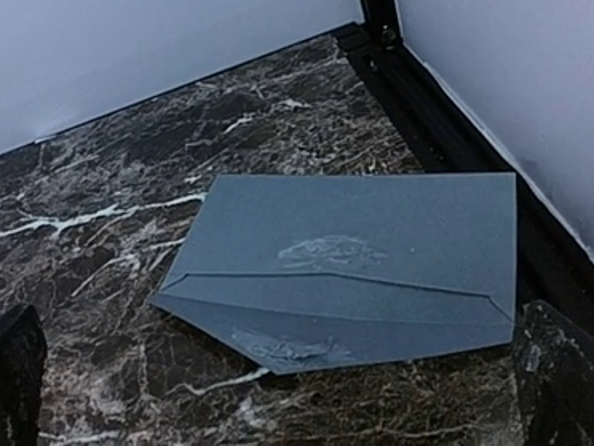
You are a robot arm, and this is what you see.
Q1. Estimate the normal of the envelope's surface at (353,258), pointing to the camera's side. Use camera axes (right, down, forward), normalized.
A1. [-0.25, -0.66, -0.71]

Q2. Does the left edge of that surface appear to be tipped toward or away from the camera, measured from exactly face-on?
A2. away

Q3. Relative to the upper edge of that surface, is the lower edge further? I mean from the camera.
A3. nope

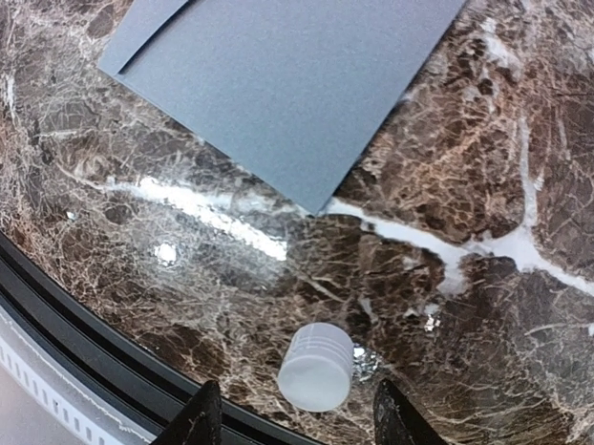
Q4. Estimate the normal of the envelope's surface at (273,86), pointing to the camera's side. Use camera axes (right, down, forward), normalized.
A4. [-0.20, 0.19, -0.96]

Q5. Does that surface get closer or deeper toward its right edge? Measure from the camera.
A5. closer

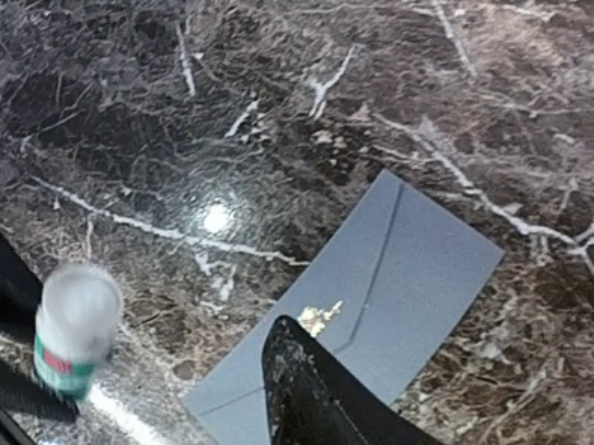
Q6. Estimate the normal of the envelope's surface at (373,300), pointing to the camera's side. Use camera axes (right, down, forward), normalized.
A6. [-0.16, -0.28, -0.95]

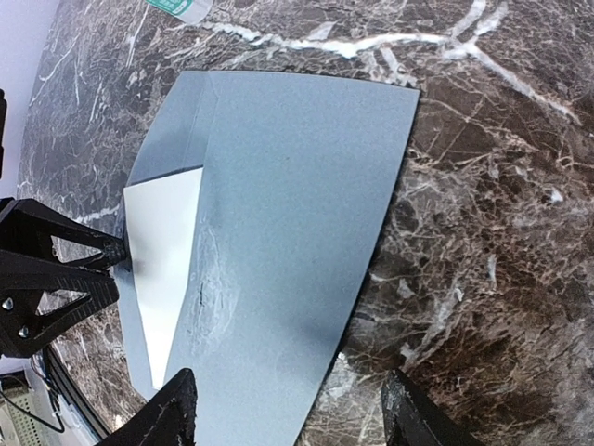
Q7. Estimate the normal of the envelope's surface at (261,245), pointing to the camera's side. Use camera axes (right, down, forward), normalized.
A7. [-0.50, -0.01, -0.87]

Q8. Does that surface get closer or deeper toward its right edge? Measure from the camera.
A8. closer

